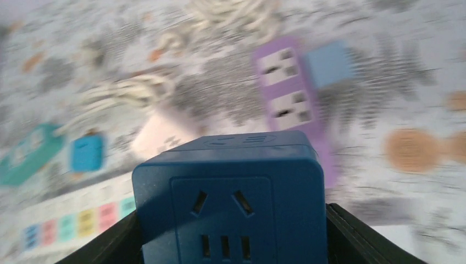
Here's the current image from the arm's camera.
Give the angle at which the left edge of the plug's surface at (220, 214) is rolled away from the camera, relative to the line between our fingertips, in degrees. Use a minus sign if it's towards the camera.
9
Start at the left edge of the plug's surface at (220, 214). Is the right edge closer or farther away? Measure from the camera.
Closer.
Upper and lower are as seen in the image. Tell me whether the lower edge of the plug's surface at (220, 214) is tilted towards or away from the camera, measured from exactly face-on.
Away from the camera.
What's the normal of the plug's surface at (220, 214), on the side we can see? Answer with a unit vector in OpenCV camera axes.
(-0.19, 0.15, -0.97)
